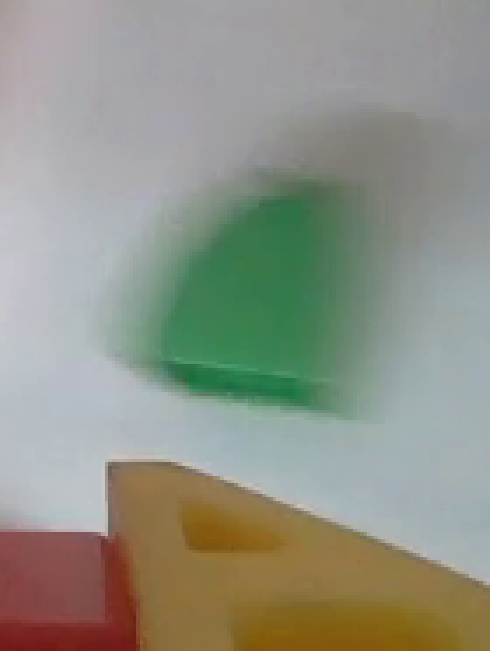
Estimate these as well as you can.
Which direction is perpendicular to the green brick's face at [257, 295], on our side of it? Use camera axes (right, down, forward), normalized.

x=-0.15, y=-0.22, z=-0.96

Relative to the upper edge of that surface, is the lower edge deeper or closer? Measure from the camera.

Closer

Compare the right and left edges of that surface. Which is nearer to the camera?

Right

